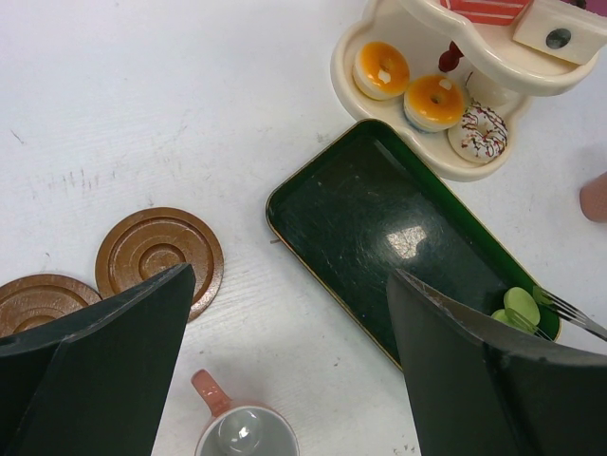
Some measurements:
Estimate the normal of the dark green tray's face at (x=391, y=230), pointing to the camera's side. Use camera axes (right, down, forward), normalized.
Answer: x=0.23, y=-0.26, z=-0.94
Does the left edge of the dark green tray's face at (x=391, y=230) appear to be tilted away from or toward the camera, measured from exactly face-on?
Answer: toward
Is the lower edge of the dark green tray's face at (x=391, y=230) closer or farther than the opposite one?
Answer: closer
